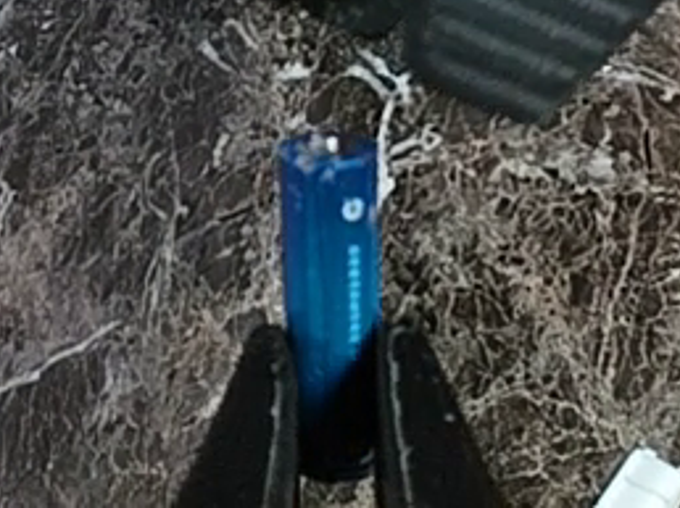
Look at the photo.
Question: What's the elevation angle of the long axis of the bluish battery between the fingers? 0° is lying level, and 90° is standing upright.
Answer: 37 deg

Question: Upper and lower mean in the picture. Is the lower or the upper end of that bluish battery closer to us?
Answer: upper

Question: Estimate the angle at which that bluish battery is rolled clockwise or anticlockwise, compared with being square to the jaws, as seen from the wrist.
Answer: clockwise by 1 deg

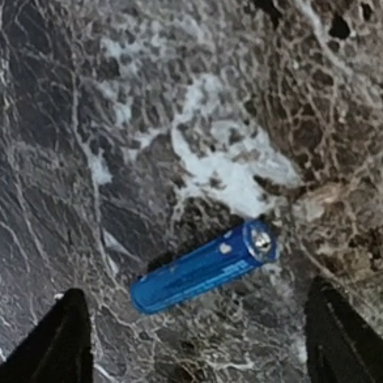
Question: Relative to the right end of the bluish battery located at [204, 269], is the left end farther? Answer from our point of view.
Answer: yes

